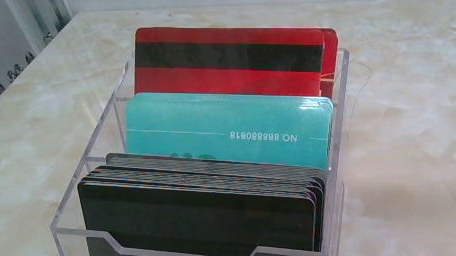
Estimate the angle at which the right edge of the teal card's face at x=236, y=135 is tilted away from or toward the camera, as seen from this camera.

Toward by 16°

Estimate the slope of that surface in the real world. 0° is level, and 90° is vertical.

44°

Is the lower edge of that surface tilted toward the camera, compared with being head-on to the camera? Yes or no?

Yes

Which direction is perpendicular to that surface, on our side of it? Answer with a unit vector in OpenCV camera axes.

(-0.29, -0.17, -0.94)

